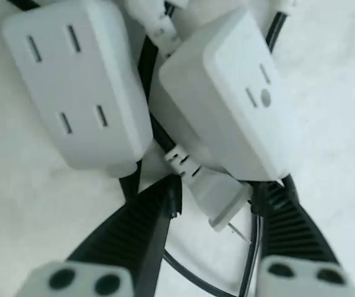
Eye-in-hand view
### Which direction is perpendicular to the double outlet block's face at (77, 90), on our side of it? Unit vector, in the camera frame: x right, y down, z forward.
[-0.01, 0.39, -0.92]

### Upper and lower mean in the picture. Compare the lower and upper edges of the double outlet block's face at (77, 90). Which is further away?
the lower edge

